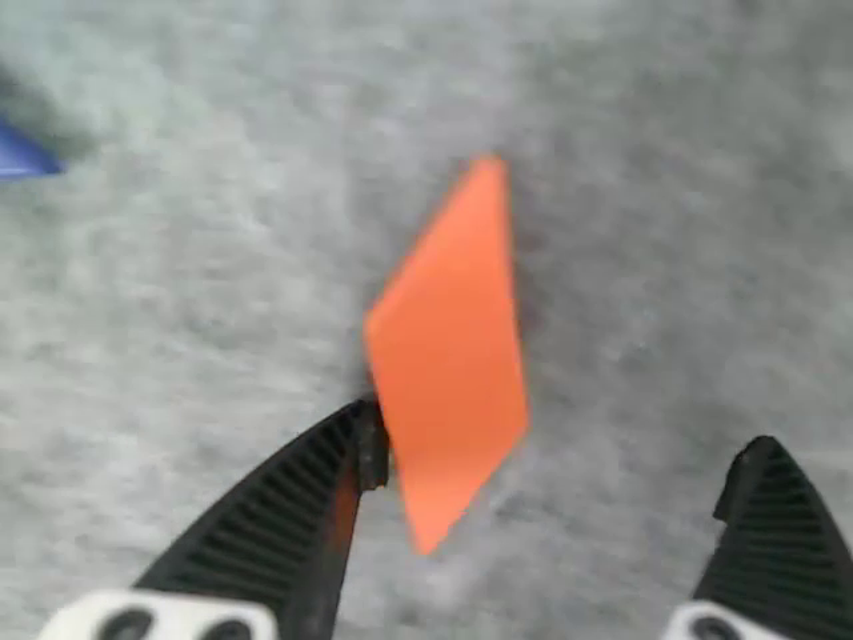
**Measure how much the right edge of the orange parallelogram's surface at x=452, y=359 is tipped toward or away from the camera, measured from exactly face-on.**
away by 4°

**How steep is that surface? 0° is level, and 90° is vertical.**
3°

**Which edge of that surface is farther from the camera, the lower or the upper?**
lower

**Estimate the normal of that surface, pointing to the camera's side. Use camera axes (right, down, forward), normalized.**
(0.02, 0.37, -0.93)

